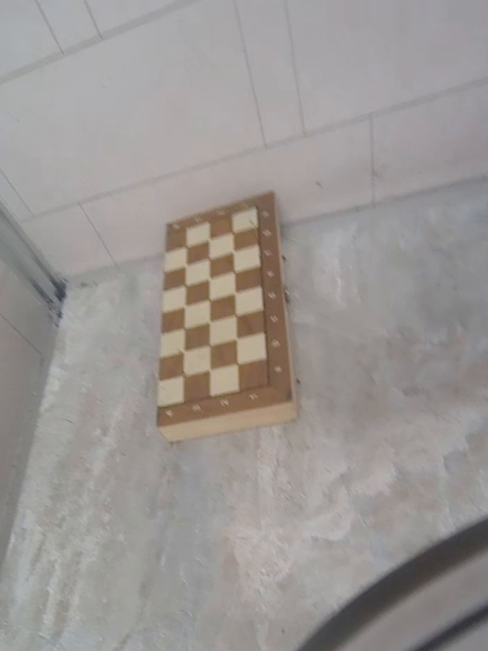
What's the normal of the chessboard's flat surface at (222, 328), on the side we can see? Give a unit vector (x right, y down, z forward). (-0.26, -0.61, -0.75)
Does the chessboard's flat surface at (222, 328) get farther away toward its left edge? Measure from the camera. yep
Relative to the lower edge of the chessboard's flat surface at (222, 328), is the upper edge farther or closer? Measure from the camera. farther
